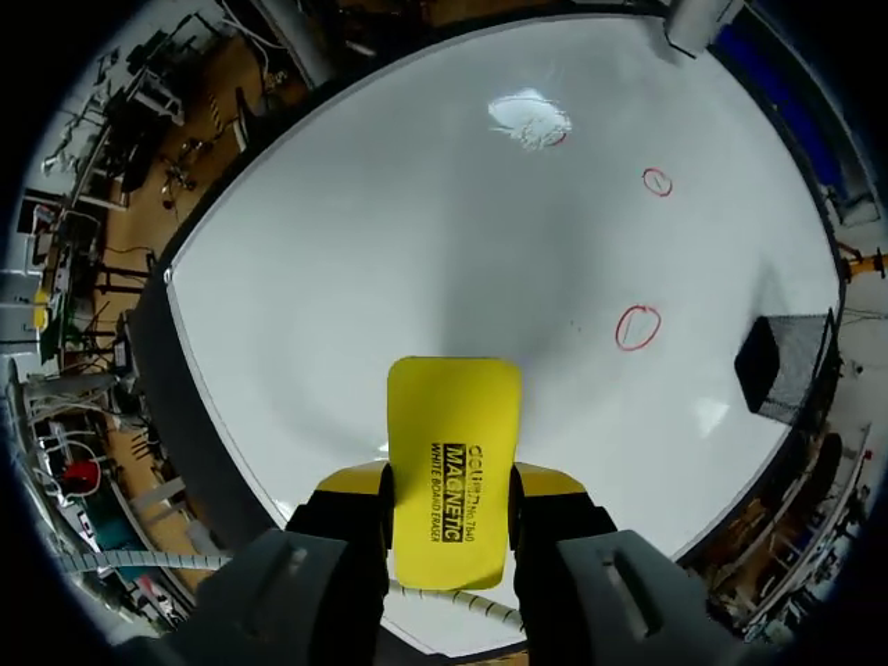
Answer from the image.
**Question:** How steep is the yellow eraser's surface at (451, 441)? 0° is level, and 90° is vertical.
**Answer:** 14 degrees

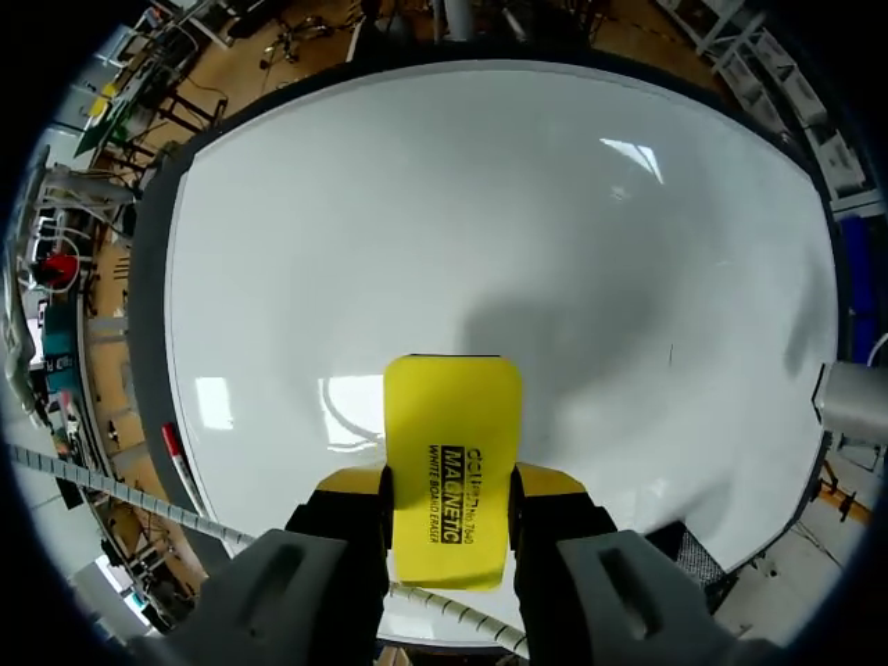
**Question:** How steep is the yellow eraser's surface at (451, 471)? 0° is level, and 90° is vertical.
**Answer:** 8 degrees

